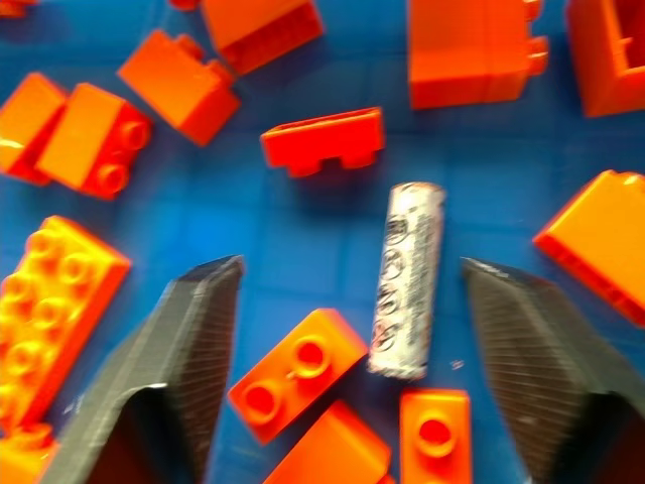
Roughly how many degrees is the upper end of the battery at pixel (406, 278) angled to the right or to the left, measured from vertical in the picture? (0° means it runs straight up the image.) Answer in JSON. {"direction": "right", "degrees": 6}
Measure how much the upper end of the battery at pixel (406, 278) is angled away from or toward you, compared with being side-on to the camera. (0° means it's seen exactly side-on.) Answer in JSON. {"direction": "away", "degrees": 2}
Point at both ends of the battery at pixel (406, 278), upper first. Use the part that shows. (417, 182) and (395, 378)
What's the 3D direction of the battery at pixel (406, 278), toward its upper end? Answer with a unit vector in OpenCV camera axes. (0.13, -0.99, 0.10)
